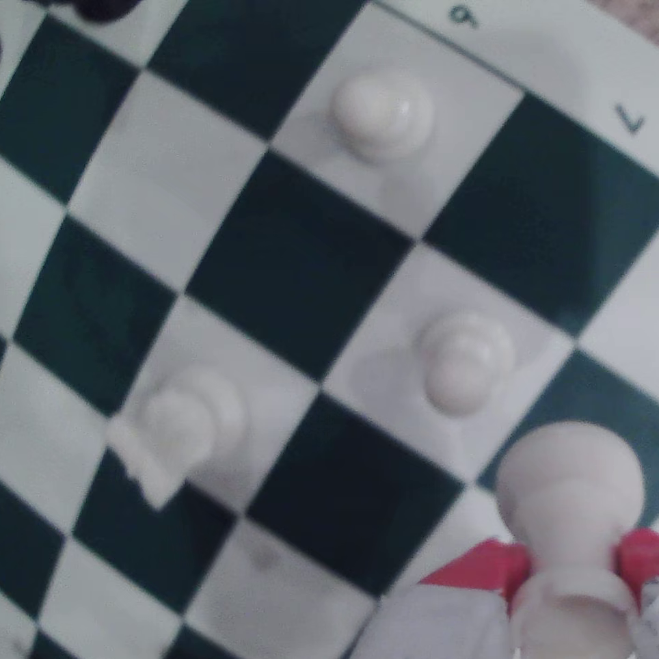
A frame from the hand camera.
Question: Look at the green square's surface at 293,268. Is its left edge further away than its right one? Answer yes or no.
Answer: Yes.

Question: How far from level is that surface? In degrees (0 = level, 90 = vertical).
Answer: 0 degrees.

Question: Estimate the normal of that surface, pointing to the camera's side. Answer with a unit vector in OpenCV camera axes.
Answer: x=-0.23, y=0.19, z=-0.95

